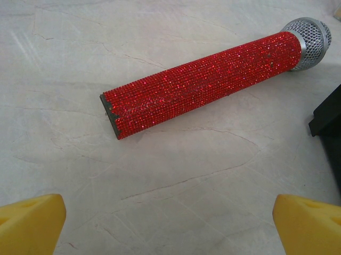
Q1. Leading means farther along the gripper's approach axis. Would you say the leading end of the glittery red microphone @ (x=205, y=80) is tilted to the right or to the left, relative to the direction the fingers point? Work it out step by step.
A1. Ends: right (x=330, y=33); left (x=108, y=117)
Axis, left to right (right, down, forward): (0.89, -0.38, 0.26)
Fingers: (-0.02, -0.44, 0.90)
Result: to the right

